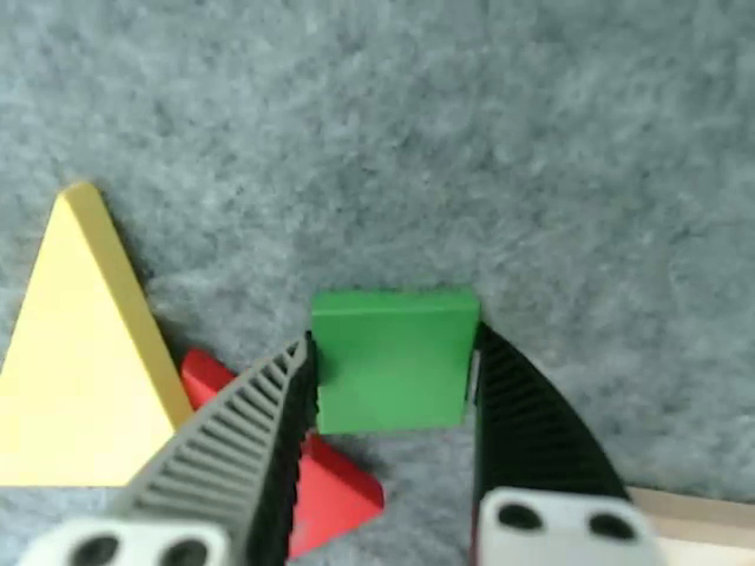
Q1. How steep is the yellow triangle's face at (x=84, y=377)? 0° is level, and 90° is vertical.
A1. 8 deg

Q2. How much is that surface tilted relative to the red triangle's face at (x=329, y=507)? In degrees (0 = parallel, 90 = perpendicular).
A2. 6 deg

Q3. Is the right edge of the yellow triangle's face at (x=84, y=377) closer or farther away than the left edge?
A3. closer

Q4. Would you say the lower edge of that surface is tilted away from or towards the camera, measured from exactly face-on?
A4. away

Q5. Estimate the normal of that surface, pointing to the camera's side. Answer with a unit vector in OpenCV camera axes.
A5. (-0.10, 0.46, -0.88)

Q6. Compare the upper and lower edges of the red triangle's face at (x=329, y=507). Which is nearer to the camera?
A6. upper

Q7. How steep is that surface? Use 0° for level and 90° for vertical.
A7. 3 deg

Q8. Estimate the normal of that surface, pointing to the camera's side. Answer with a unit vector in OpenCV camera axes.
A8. (-0.01, 0.52, -0.86)

